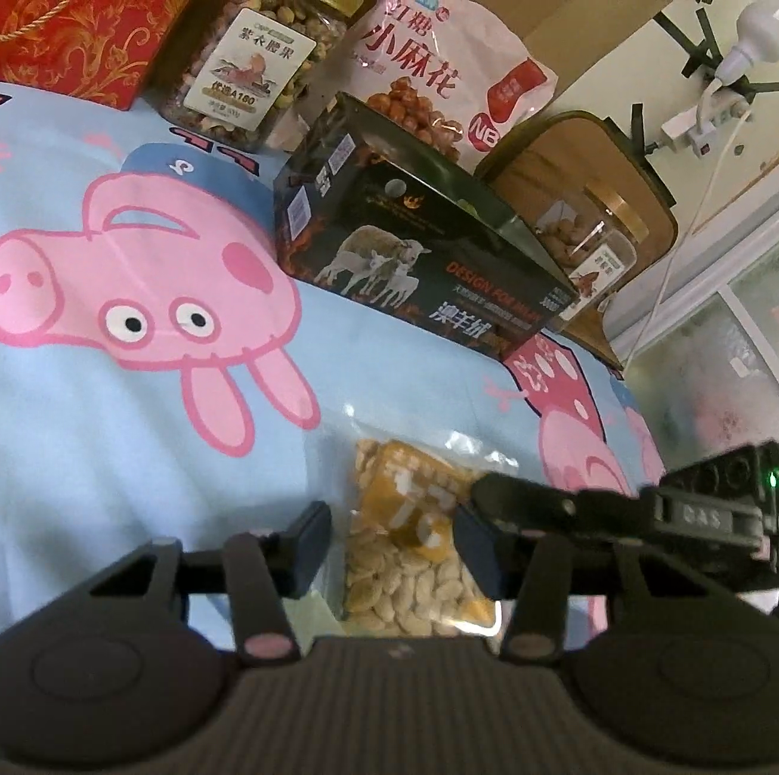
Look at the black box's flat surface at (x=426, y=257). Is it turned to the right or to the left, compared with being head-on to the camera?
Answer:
To the right
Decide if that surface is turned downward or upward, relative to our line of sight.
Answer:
Downward
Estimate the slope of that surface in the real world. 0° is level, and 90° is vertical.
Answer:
88°
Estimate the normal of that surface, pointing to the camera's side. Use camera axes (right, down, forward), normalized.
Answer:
x=0.23, y=0.78, z=-0.58
